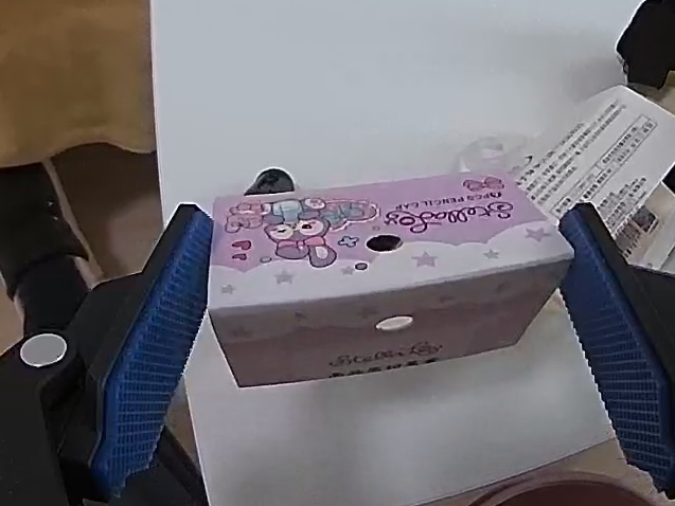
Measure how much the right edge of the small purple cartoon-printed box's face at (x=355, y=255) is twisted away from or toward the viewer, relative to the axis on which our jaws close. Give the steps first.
Normal (right, down, forward): [-0.06, -0.73, -0.68]
Line between the fingertips: [1.00, 0.01, -0.06]
Result: 2 degrees toward
